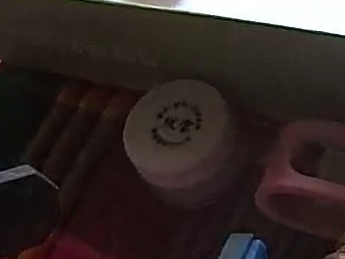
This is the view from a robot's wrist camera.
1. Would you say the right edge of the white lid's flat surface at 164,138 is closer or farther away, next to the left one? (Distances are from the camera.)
closer
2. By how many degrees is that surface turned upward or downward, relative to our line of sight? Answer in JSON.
{"direction": "up", "degrees": 36}
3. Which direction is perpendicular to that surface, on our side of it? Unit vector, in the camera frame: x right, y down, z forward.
x=-0.36, y=-0.55, z=-0.75
